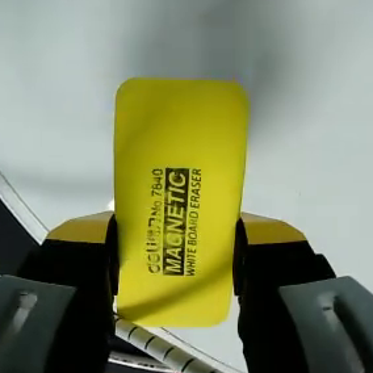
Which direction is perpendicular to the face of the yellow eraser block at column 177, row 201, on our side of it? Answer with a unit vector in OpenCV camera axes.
x=0.03, y=0.26, z=-0.96

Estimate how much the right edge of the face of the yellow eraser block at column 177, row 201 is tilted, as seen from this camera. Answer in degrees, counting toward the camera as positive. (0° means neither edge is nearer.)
0

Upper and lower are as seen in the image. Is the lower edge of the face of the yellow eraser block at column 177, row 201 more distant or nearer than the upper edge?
more distant

